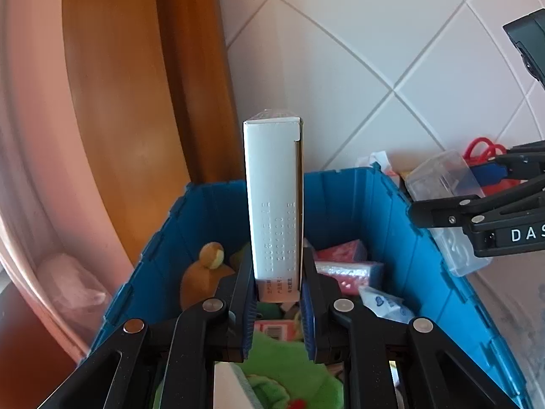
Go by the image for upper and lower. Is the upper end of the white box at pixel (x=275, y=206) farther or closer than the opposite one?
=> Closer
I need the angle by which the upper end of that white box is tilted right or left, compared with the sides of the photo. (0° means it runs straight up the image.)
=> Left by 2 deg
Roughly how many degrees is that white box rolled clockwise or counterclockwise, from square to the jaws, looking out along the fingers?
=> Counterclockwise by 2 deg
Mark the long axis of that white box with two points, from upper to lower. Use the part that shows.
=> (x=272, y=110) and (x=279, y=302)
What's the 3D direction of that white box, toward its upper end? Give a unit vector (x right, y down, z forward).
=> (-0.04, -0.96, -0.28)
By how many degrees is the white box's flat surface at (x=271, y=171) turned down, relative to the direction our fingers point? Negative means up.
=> -5
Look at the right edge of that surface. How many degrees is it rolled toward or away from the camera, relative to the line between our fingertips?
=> Toward by 4 deg
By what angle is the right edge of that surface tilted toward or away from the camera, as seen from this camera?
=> Toward by 5 deg
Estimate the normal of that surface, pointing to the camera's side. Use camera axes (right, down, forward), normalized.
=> (-0.08, 0.24, -0.97)
